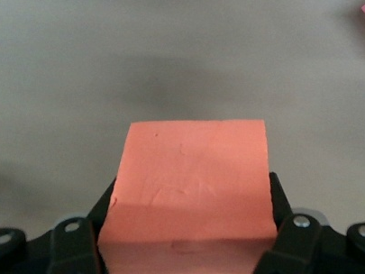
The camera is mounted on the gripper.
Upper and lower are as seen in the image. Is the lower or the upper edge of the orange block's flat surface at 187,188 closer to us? lower
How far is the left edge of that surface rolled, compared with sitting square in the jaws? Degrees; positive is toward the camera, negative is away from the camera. 1
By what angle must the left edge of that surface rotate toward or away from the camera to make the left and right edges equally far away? turn it toward the camera by 4 degrees
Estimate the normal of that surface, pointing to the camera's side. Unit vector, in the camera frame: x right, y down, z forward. [-0.06, -0.72, -0.69]
